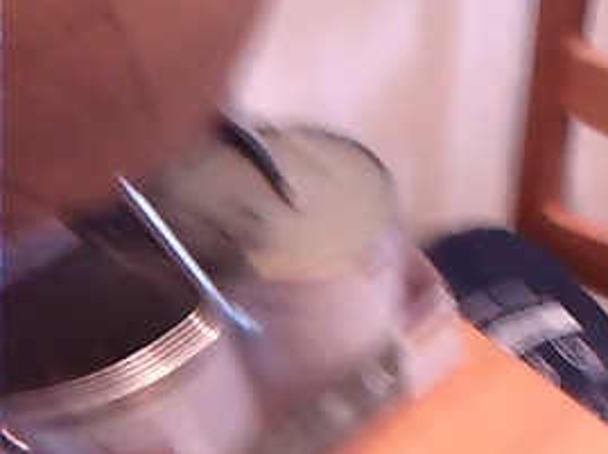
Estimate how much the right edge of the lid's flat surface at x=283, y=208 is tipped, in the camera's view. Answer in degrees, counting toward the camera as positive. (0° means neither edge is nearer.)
10
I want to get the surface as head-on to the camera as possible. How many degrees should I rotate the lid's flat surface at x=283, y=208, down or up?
turn it down by 47°
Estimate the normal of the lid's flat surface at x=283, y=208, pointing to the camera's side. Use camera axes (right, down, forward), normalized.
(-0.11, -0.72, -0.69)
